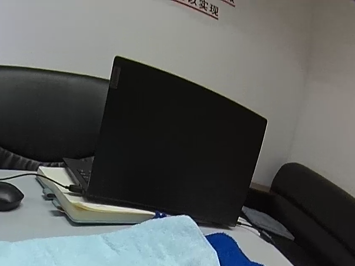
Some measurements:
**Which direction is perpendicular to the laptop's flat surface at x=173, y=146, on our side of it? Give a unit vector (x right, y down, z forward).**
[0.50, 0.16, -0.85]

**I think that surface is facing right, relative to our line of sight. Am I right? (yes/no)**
Yes

